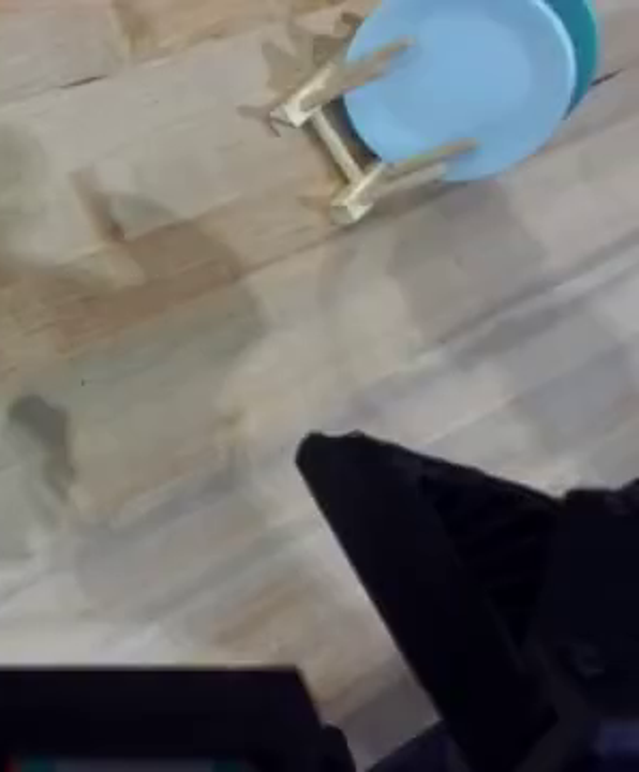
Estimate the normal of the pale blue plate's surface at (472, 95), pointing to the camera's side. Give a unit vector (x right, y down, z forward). (-0.48, 0.59, -0.65)
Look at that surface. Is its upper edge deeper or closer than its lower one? closer
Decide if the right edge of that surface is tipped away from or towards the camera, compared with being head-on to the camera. towards the camera
